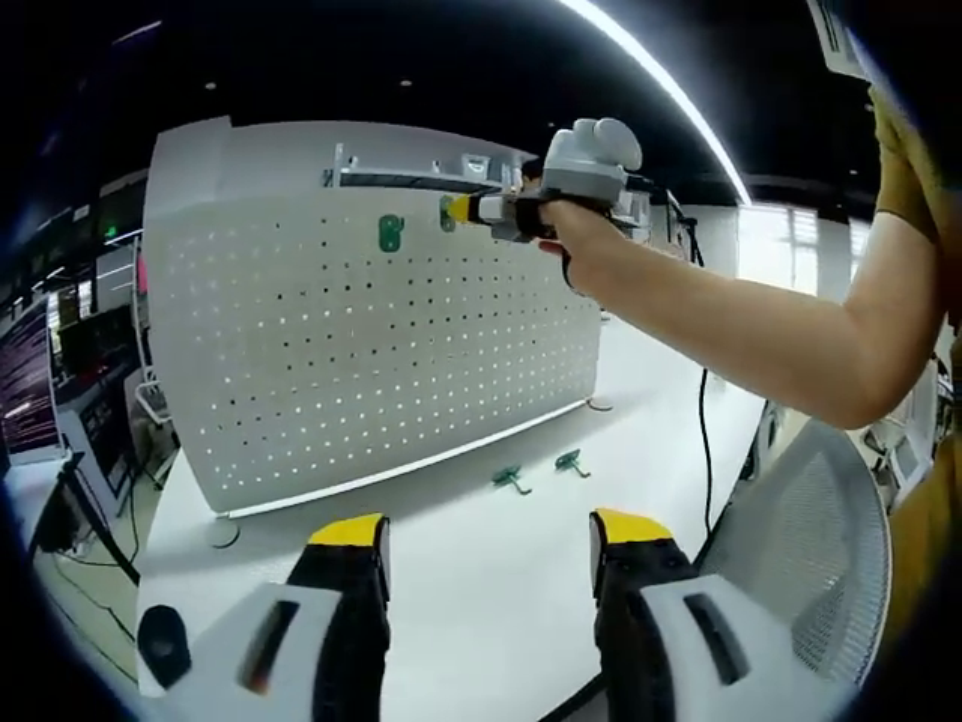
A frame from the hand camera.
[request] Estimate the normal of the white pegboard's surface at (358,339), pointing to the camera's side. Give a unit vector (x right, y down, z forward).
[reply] (0.57, 0.24, -0.79)
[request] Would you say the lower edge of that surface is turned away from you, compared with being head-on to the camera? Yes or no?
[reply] Yes
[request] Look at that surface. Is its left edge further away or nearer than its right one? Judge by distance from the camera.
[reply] Nearer
